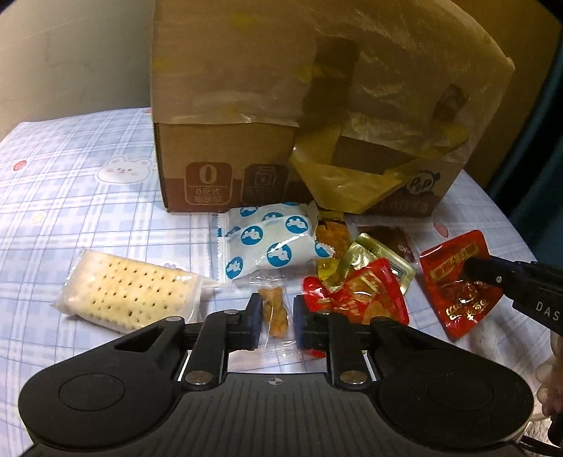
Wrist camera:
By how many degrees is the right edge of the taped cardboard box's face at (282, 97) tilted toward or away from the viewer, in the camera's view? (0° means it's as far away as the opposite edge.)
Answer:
3° away from the viewer.
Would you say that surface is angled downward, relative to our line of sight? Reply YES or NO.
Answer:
YES
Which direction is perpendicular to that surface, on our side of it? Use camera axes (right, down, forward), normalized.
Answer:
[0.04, 0.73, -0.68]
